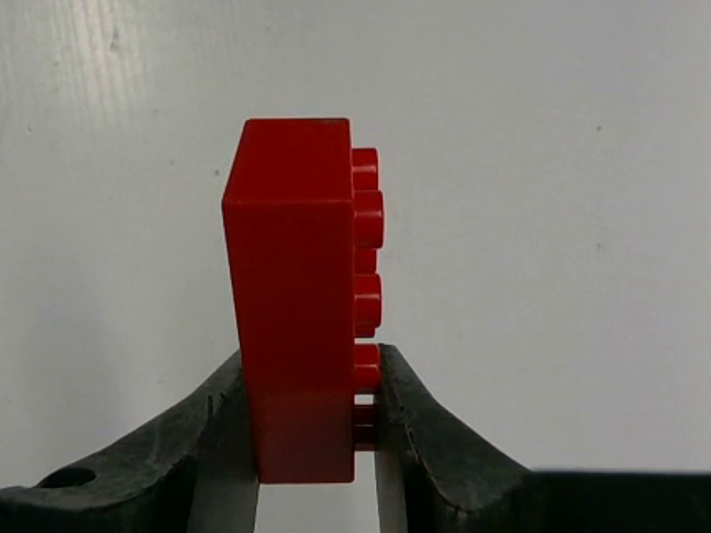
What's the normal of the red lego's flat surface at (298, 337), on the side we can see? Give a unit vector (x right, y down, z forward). [0.01, 0.56, -0.83]
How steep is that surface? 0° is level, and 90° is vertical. 37°
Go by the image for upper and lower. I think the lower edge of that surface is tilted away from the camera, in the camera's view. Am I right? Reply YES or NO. YES
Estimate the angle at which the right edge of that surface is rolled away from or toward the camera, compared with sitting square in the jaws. 0°
